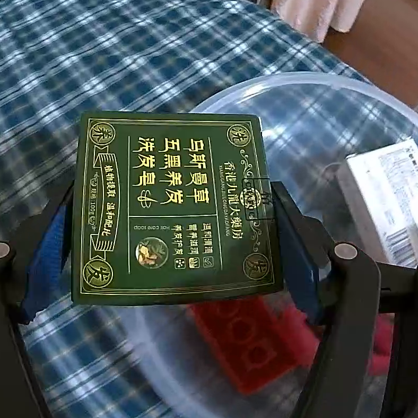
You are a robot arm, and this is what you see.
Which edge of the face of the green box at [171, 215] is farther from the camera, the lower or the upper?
Upper.
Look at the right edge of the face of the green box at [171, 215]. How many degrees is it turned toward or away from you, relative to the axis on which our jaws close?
6° away.
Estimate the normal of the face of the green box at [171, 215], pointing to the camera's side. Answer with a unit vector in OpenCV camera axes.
[0.23, -0.19, -0.95]
